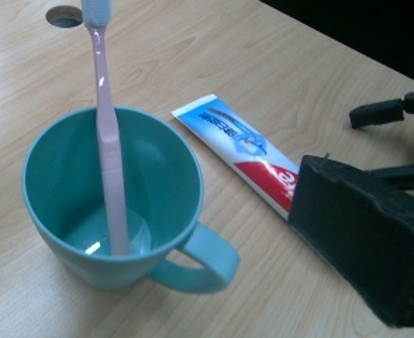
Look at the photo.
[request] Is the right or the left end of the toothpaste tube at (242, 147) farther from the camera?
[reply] the left end
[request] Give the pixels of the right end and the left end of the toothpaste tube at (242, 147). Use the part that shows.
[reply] (302, 206) and (188, 95)
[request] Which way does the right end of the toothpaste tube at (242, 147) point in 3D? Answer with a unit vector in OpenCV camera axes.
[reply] [0.60, 0.70, -0.39]
